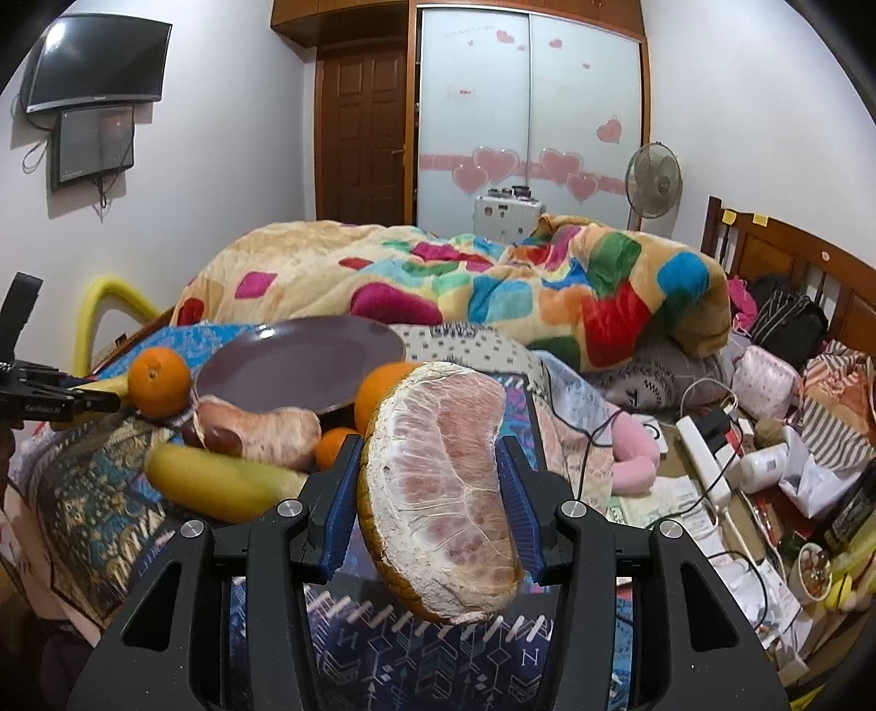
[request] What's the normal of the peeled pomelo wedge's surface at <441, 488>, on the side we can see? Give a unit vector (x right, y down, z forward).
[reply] (0.33, -0.75, -0.58)
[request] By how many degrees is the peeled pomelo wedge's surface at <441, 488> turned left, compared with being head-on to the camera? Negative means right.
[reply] -23
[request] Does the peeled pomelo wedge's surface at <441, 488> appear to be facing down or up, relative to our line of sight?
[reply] up
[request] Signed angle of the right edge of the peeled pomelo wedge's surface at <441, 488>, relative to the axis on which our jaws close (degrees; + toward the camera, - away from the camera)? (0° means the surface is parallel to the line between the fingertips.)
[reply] -18
